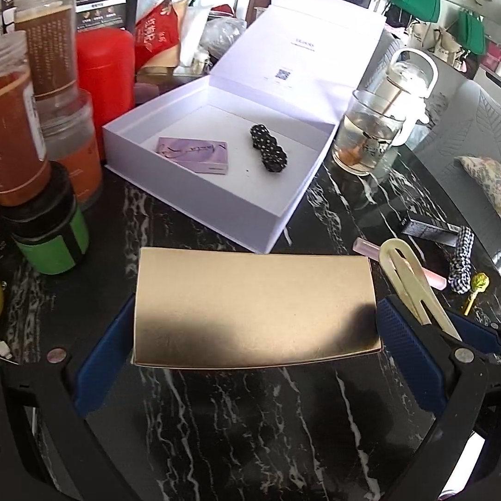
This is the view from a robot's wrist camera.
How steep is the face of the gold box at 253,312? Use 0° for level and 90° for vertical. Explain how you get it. Normal (right, down, forward): x=0.23, y=-0.32, z=-0.92
Up: x=0.19, y=-0.56, z=-0.81
Result: 16°.
